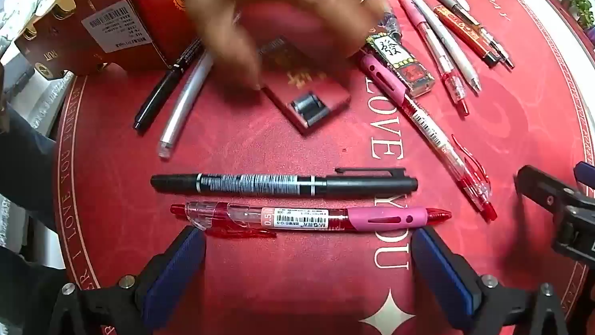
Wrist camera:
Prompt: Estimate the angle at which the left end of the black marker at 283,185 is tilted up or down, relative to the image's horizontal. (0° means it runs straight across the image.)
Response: 0°

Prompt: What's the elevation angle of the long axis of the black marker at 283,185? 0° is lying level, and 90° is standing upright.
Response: 1°

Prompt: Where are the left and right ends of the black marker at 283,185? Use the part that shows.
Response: 150,183 and 417,181

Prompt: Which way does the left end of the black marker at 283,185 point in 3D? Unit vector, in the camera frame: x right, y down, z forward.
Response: x=-1.00, y=0.01, z=0.05

